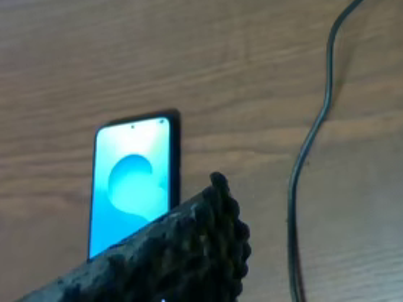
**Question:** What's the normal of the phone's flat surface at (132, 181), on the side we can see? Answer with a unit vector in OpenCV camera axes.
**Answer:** [-0.62, -0.02, -0.79]

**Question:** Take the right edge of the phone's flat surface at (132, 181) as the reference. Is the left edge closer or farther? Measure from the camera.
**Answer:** Farther

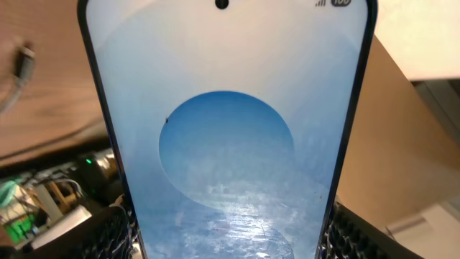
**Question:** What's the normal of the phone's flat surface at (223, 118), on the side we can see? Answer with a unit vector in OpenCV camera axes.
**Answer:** [-0.05, 0.39, -0.92]

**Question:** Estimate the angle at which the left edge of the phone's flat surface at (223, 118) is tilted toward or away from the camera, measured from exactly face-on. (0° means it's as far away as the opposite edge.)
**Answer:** Away by 5°

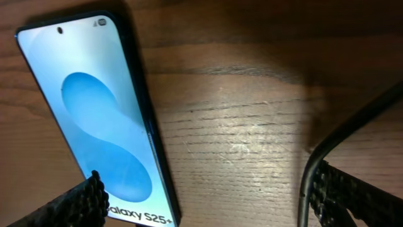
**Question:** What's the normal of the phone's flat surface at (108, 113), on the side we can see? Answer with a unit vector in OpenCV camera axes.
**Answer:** [-0.27, 0.45, -0.85]

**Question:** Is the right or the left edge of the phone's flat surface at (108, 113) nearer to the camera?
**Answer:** Right

